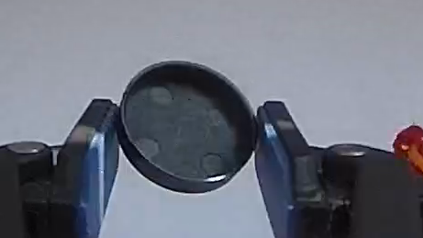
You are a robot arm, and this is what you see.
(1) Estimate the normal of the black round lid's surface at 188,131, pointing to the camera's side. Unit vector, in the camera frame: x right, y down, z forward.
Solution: [0.17, -0.56, -0.81]
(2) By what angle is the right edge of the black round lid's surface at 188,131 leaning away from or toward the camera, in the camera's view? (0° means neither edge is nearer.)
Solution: 10 degrees away
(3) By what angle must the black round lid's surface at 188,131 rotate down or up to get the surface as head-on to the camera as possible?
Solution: Turn it 33 degrees down
